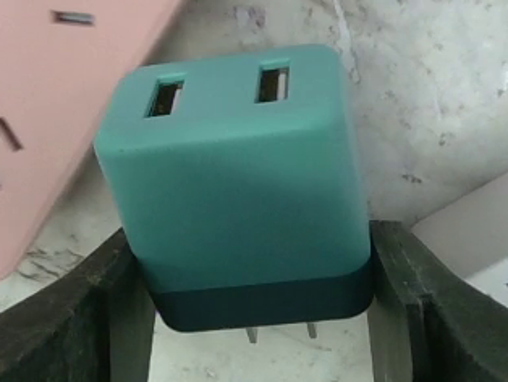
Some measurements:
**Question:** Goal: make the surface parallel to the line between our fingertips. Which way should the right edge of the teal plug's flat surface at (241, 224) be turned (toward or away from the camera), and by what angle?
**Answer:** turn it 1 deg away from the camera

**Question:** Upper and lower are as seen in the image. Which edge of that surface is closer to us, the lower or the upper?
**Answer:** upper

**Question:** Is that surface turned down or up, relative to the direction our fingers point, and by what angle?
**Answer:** 13 deg up

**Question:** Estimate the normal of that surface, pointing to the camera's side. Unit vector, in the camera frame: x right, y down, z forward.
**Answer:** (-0.05, 0.66, -0.75)

